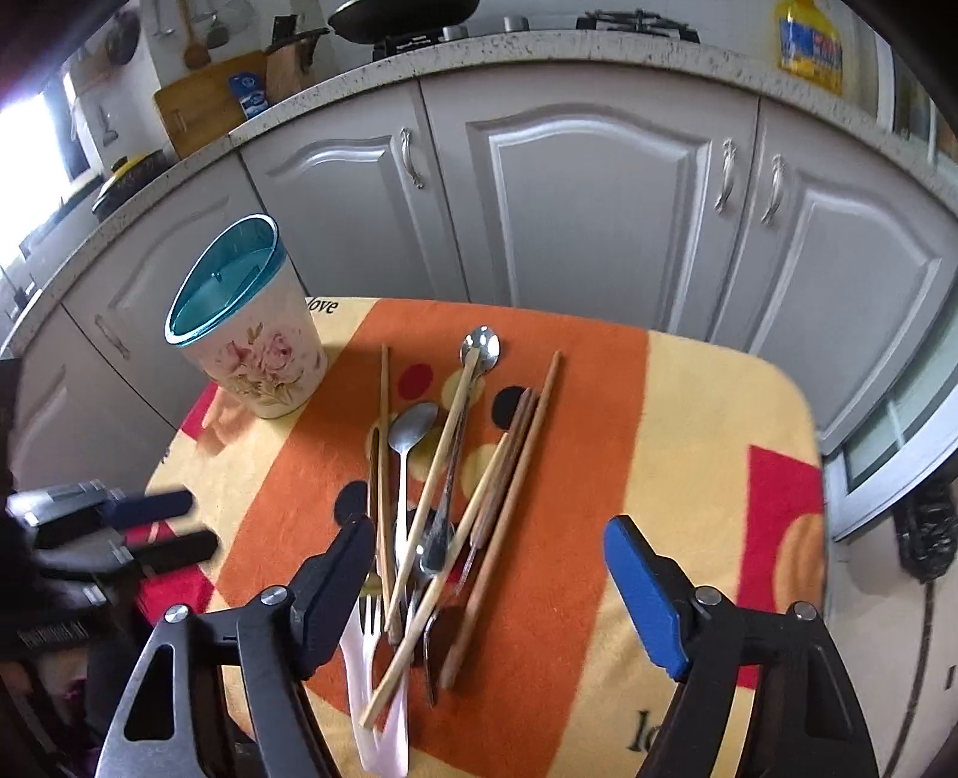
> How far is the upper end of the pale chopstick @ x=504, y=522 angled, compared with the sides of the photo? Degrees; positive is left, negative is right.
-19
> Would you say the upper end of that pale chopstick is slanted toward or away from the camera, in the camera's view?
Away
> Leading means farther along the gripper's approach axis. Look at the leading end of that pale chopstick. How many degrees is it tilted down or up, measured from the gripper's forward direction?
Up by 44°
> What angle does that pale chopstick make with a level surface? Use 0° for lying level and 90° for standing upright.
0°
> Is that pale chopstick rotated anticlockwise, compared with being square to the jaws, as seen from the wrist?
No
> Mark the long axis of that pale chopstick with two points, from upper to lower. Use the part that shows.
x=558, y=351 and x=442, y=687
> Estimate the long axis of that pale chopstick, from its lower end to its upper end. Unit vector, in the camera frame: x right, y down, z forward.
x=0.33, y=-0.76, z=0.56
